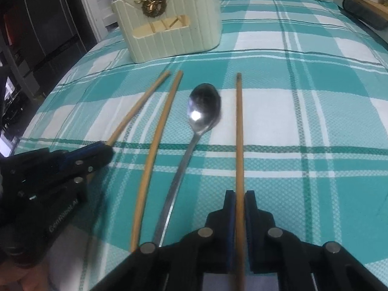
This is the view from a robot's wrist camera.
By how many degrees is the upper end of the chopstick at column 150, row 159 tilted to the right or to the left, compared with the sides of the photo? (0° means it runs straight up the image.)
Right by 15 deg.
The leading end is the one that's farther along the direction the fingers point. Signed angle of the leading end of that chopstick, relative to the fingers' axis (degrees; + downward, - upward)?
-41
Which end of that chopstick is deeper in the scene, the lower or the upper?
Upper.
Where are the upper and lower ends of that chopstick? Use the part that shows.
column 181, row 70 and column 133, row 252
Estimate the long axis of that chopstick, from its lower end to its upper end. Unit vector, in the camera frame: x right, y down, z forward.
[0.14, -0.83, 0.55]
